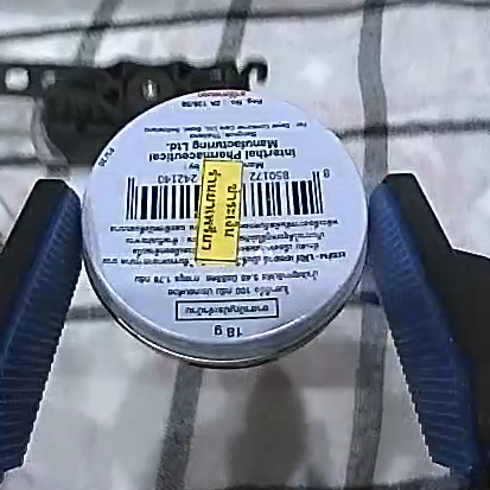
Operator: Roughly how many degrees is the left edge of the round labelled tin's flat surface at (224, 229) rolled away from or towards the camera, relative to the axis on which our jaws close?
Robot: away by 2 degrees
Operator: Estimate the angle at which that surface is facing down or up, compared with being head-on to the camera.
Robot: up by 16 degrees
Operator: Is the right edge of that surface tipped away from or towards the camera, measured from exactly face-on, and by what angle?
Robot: towards by 2 degrees
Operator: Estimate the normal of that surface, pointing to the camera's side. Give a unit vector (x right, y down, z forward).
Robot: x=0.00, y=-0.26, z=-0.97
